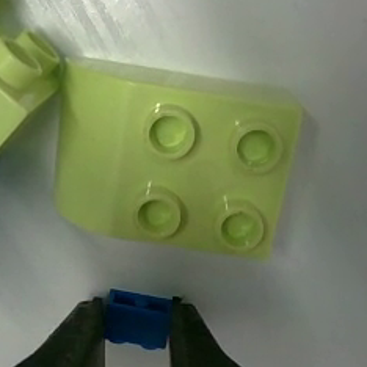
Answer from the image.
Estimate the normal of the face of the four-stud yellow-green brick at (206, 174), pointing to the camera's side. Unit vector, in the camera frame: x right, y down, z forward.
x=-0.04, y=0.31, z=-0.95
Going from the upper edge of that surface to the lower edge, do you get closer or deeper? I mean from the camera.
deeper
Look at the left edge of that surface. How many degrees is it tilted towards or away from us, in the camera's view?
0°
